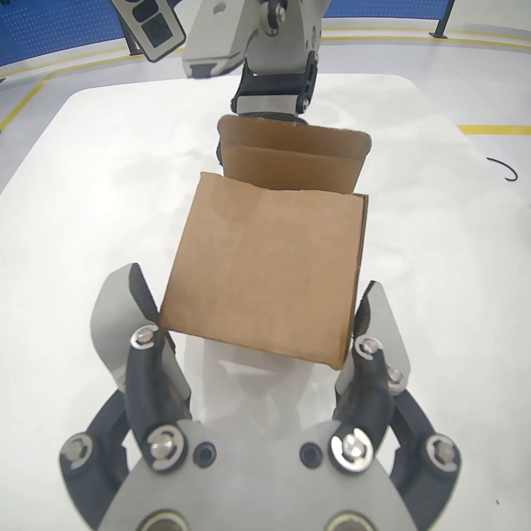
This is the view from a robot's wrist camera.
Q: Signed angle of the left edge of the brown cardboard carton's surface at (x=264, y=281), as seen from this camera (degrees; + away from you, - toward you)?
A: 1
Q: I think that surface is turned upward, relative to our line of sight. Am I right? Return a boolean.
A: true
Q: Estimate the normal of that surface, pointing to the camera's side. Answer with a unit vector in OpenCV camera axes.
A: (-0.01, -0.56, -0.83)
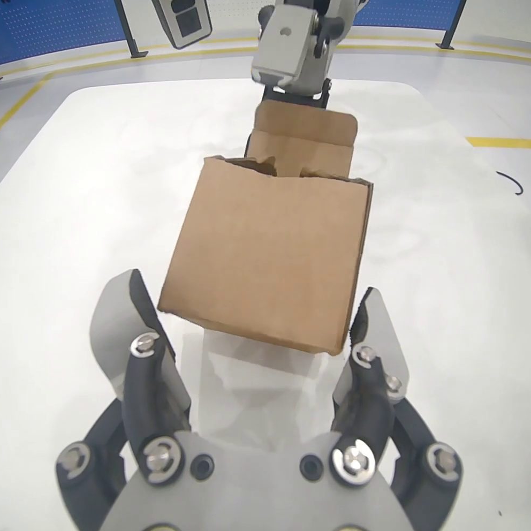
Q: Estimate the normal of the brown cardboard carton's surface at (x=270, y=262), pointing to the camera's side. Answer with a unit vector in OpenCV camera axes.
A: (-0.03, -0.33, -0.94)
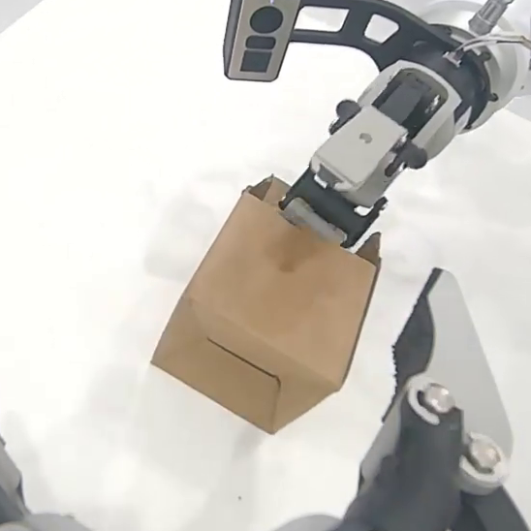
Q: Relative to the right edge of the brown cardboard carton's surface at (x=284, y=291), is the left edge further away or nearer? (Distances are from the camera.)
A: nearer
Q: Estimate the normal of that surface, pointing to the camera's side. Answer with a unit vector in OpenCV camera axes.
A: (0.36, -0.56, -0.75)
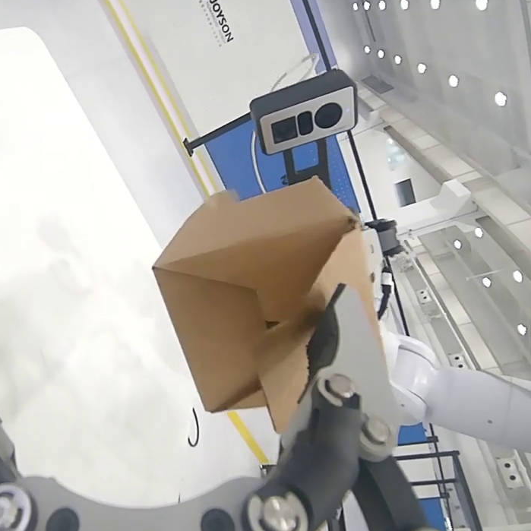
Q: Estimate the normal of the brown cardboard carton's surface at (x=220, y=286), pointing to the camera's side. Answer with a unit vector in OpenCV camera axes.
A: (0.01, 0.32, -0.95)
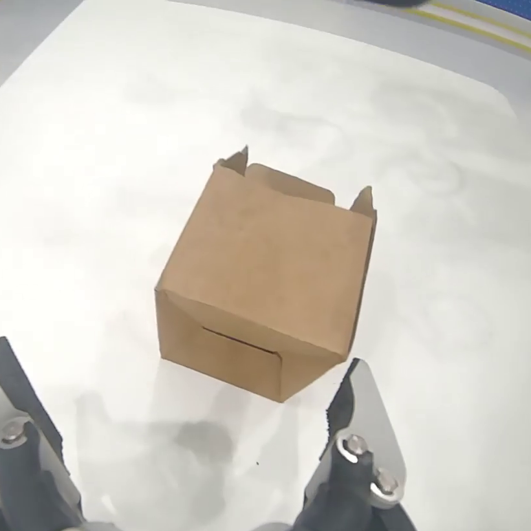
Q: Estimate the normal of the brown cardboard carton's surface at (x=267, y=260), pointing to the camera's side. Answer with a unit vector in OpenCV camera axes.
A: (0.24, -0.61, -0.76)
